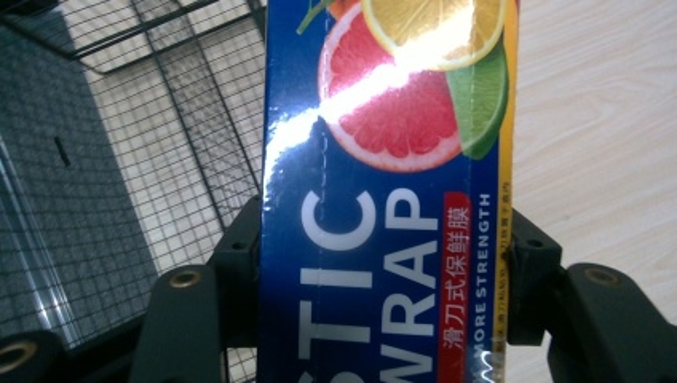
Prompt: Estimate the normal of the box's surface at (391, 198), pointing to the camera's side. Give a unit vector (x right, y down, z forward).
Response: (-0.08, 0.00, -1.00)

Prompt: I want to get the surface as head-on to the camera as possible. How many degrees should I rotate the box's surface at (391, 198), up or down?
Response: turn it up by 1 degree

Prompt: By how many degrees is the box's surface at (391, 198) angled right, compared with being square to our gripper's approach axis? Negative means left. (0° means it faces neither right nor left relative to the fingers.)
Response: -5

